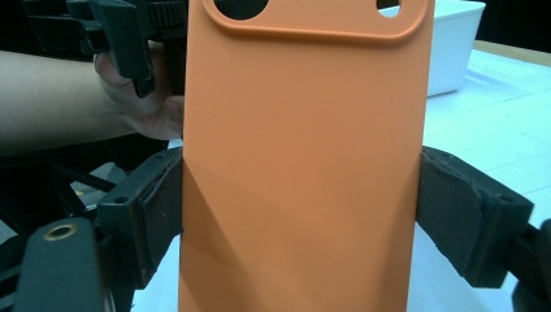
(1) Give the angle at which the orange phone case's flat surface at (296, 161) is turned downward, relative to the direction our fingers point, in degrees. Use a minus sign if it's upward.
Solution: -12
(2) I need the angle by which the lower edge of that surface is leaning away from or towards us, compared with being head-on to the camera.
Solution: 7 deg away from us.
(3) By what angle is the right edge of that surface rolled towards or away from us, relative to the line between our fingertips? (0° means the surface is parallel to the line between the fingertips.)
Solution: 3 deg towards us.
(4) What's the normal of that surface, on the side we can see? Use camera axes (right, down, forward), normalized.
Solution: [-0.04, 0.10, -0.99]
